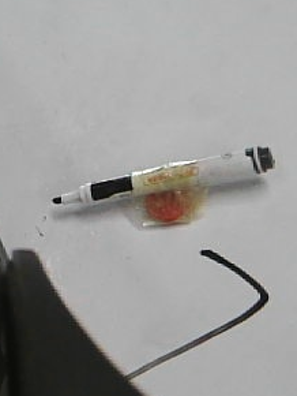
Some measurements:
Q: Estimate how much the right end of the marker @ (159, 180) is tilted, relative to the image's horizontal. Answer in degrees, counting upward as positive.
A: 11
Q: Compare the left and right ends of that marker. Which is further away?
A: left
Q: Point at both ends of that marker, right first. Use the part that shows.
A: (273, 158) and (53, 200)
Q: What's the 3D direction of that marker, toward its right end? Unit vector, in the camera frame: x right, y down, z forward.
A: [0.96, -0.19, -0.18]
